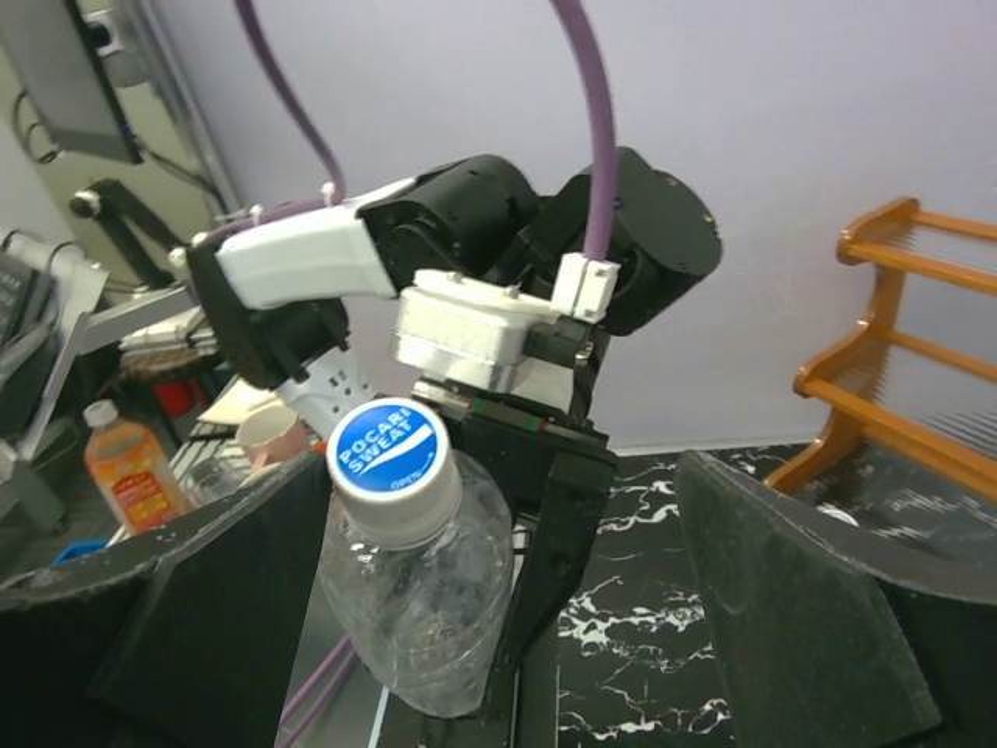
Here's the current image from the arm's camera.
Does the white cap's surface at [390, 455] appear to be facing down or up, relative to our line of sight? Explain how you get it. Normal (right, down, forward): [0.02, -0.58, -0.81]
Result: up
